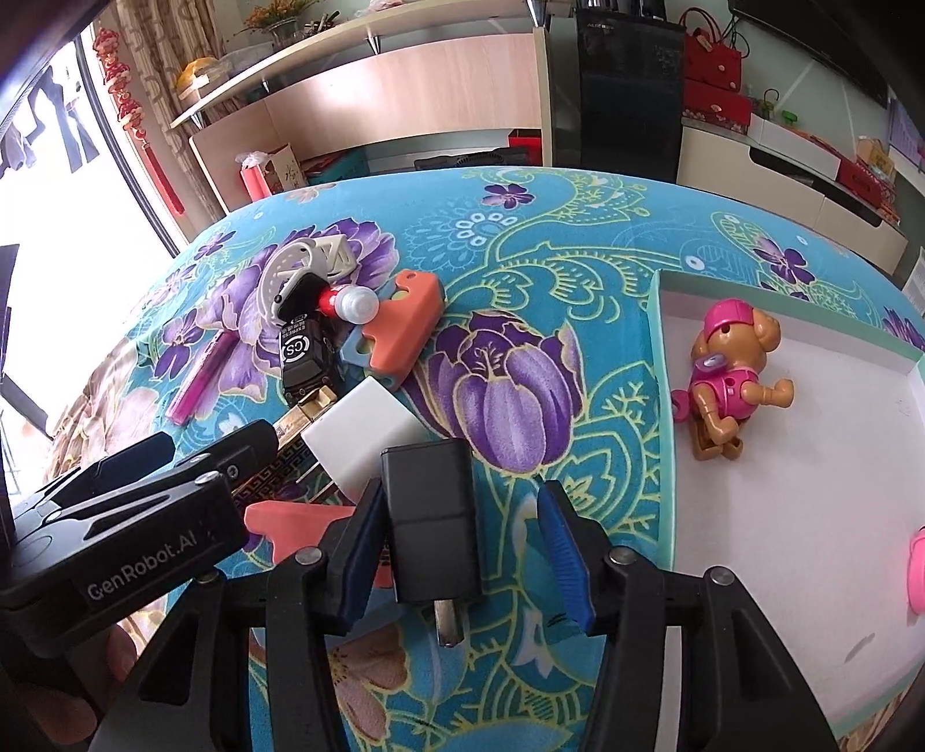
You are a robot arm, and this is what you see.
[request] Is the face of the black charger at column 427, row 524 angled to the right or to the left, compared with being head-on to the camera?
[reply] left
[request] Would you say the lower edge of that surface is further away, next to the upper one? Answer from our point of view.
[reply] nope
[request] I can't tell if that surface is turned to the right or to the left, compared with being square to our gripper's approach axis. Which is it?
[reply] left
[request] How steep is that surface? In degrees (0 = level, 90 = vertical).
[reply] 3 degrees
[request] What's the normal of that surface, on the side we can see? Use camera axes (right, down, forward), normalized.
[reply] [-0.14, -0.53, -0.84]
